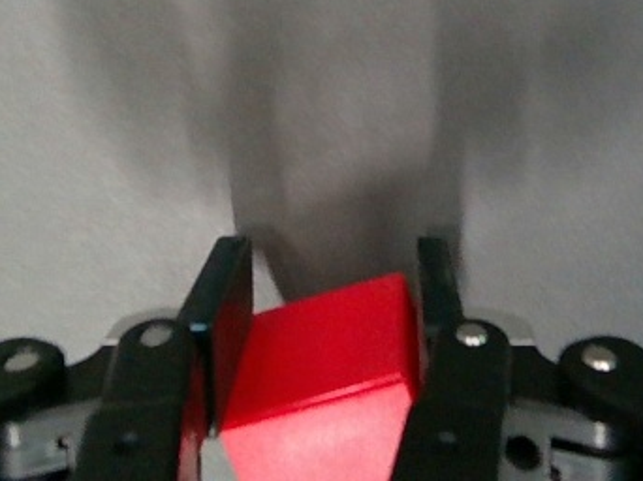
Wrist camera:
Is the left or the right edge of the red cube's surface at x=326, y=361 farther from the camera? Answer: the left edge
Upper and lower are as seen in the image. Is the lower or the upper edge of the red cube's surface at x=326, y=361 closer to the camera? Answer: the lower edge
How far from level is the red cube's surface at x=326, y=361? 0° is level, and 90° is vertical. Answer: 86°
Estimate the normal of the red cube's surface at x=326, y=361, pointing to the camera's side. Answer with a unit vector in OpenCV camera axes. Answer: x=-0.28, y=-0.80, z=-0.53
